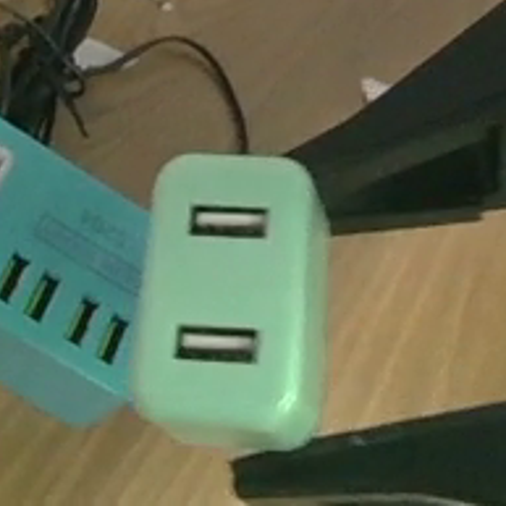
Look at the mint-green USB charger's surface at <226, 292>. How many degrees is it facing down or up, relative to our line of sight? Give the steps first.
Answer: Normal (right, down, forward): x=-0.08, y=-0.21, z=-0.97
Result: Up by 10 deg.
